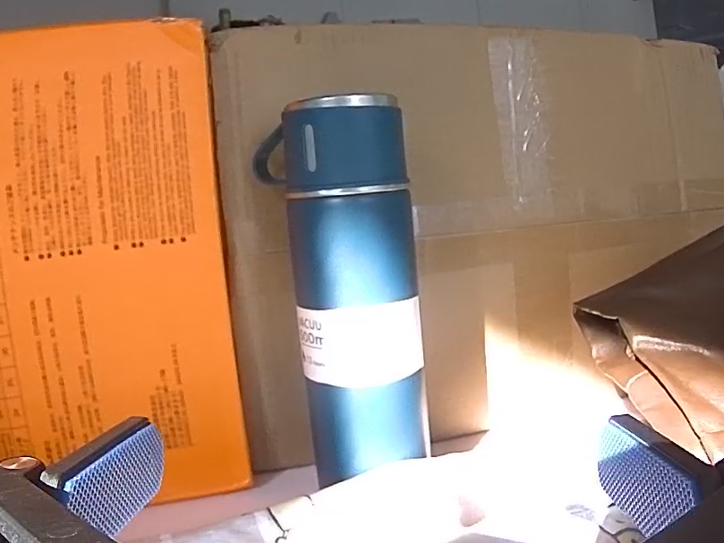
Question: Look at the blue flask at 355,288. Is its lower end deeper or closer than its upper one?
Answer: Deeper.

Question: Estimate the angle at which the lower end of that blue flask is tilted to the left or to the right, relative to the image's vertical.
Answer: Right by 7 degrees.

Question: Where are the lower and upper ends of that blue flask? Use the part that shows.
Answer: 380,480 and 330,95

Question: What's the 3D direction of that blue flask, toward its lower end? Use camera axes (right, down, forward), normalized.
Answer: [0.13, 0.98, 0.12]

